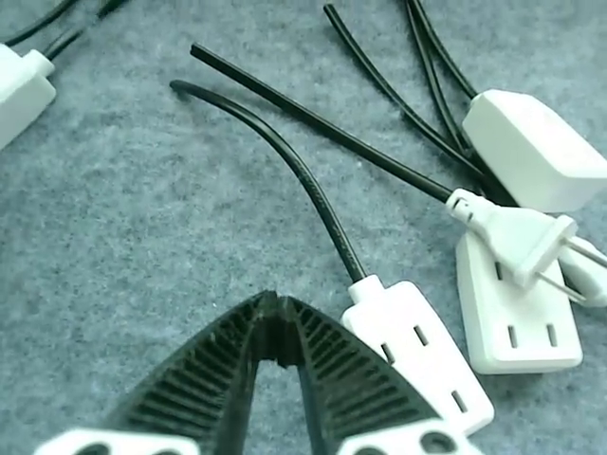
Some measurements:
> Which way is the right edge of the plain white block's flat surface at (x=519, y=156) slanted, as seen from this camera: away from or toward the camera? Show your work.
Normal (right, down, forward): (-0.94, 0.04, -0.35)
Result: toward
